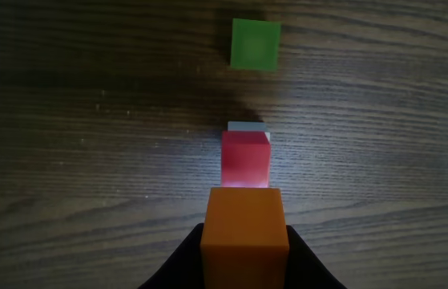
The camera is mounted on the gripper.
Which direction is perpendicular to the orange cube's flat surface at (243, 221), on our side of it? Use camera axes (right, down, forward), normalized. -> x=-0.01, y=-0.85, z=-0.53
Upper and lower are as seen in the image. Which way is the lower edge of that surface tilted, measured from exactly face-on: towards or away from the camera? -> towards the camera
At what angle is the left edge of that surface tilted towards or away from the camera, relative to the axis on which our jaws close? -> 2 deg towards the camera
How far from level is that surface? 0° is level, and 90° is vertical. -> 76 deg
